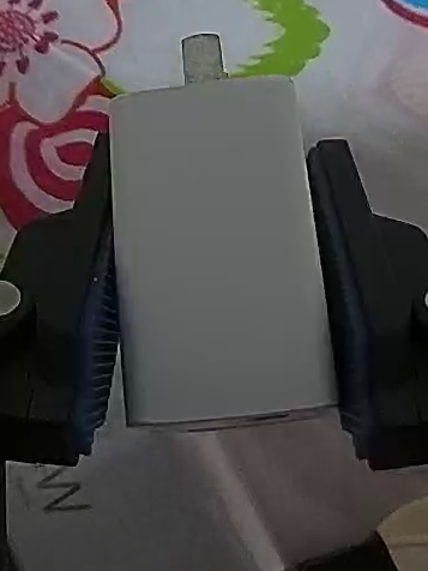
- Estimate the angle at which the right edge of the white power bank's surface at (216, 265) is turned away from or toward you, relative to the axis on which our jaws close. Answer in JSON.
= {"direction": "toward", "degrees": 8}
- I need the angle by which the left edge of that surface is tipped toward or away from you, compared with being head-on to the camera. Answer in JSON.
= {"direction": "away", "degrees": 8}
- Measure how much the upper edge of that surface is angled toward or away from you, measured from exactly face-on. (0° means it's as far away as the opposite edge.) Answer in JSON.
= {"direction": "away", "degrees": 10}
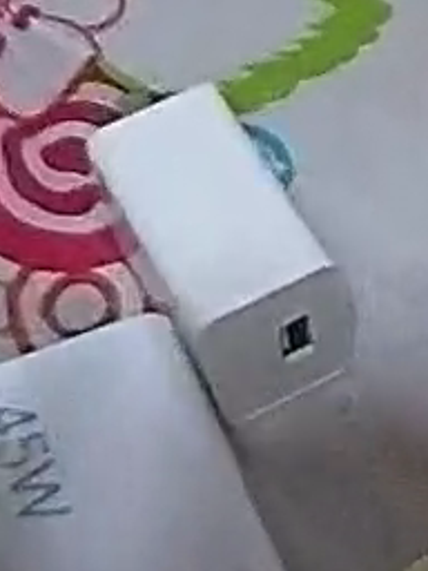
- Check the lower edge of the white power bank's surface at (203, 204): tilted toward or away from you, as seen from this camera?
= toward
